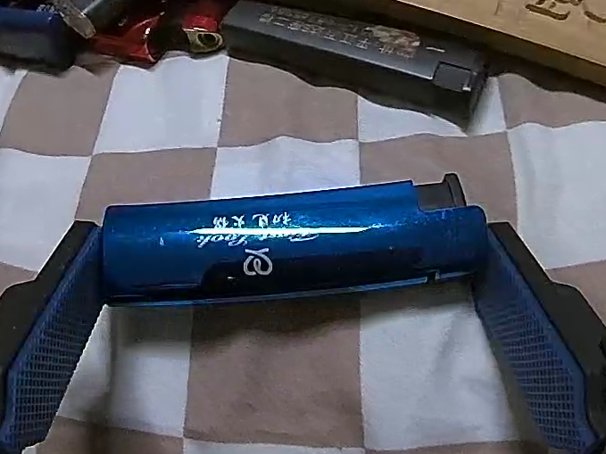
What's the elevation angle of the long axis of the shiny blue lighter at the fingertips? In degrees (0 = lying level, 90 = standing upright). 6°.
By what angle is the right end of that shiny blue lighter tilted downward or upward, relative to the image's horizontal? Up by 6°.
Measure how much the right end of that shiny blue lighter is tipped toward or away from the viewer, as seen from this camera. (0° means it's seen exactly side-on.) Toward by 2°.
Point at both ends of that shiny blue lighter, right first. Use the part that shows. x=486, y=221 and x=100, y=260
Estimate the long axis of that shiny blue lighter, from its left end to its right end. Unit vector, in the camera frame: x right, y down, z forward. [0.99, -0.11, -0.01]
